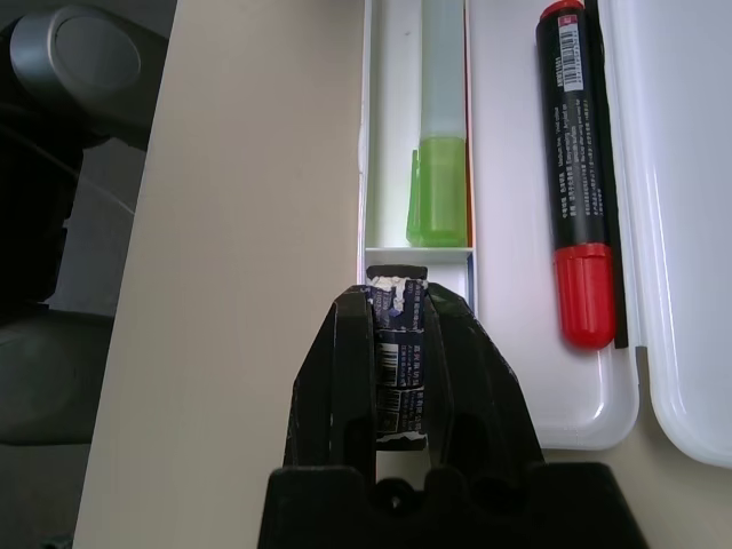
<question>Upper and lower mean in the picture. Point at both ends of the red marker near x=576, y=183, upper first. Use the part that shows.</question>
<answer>x=559, y=1 and x=590, y=349</answer>
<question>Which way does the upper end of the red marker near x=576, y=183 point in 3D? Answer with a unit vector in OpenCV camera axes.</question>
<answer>[0.00, -0.99, 0.16]</answer>
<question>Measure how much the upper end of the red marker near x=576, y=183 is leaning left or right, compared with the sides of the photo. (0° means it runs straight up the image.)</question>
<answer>left by 5 degrees</answer>
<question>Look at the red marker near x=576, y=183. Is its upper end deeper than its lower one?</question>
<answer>yes</answer>
